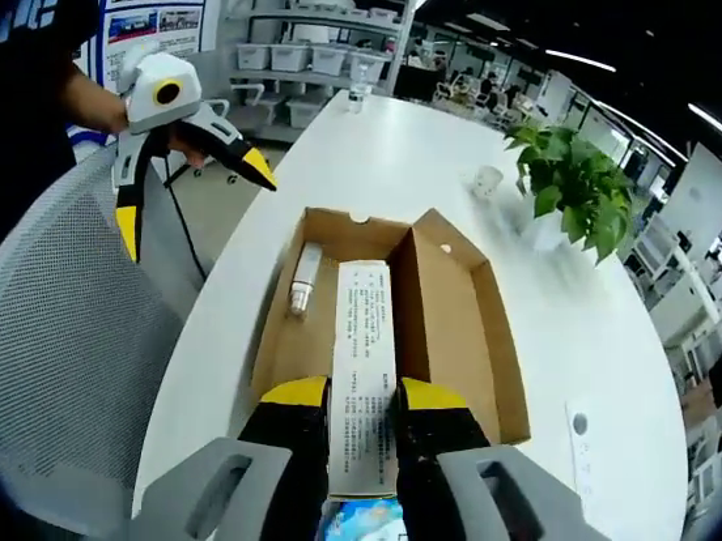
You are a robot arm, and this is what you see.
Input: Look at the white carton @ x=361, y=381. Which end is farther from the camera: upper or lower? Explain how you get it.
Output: Ends: upper x=363, y=260; lower x=359, y=499
Axis, lower to upper (right, down, forward): (0.02, -0.79, 0.62)
Result: the upper end
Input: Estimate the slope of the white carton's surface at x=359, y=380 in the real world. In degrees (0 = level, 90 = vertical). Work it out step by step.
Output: Normal (right, down, forward): (0.07, -0.61, -0.79)
Up: (0.20, -0.65, -0.73)
Result: 8°
